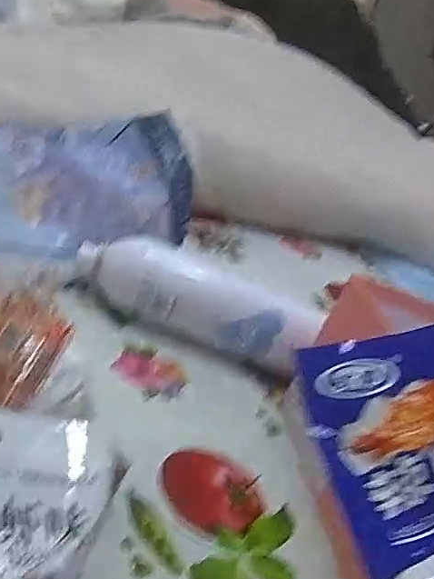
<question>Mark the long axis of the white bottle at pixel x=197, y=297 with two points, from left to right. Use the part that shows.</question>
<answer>x=81, y=249 and x=311, y=350</answer>
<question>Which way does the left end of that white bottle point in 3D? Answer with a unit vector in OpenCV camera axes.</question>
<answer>(-0.91, -0.40, -0.10)</answer>
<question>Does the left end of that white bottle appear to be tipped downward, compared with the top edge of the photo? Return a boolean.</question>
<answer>False</answer>
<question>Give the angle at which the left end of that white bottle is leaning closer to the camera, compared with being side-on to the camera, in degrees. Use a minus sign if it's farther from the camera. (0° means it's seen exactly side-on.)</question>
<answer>5</answer>
